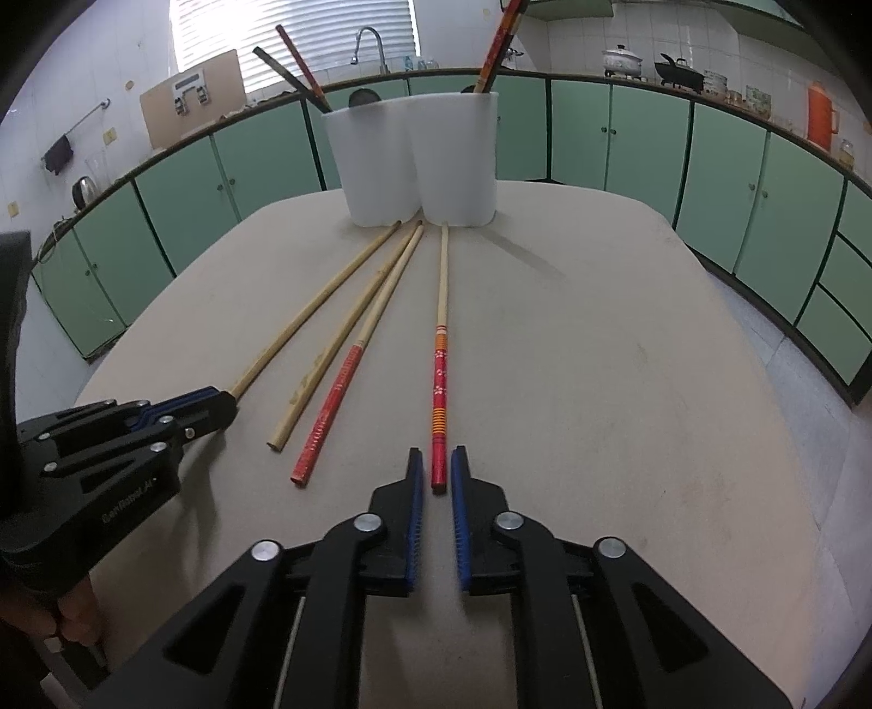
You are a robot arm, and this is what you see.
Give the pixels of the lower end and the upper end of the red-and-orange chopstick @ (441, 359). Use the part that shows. (436, 493) and (444, 224)
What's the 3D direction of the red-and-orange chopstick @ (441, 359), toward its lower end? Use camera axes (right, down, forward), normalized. [-0.03, 0.69, -0.72]
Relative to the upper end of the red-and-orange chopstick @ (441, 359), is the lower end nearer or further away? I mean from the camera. Nearer.
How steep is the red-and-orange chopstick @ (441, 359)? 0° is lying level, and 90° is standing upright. 0 deg.
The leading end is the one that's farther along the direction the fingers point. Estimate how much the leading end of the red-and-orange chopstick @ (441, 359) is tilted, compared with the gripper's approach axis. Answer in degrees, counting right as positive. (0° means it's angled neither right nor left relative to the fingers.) 2
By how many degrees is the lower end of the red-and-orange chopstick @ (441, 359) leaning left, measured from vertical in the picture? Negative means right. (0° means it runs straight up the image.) 2
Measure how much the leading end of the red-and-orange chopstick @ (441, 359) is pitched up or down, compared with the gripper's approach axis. 32 deg up.
